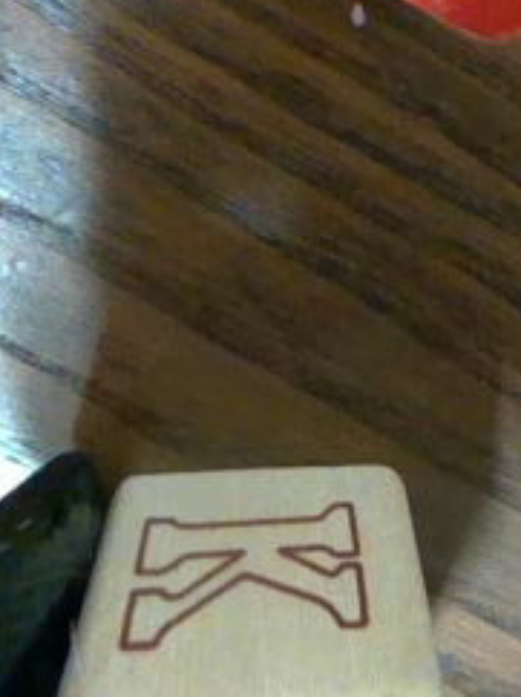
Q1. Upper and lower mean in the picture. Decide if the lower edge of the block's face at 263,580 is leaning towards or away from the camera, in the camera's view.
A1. Towards

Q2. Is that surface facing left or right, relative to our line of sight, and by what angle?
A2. Left by 6 degrees

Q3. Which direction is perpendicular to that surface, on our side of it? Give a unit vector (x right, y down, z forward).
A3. x=-0.06, y=-0.89, z=-0.46

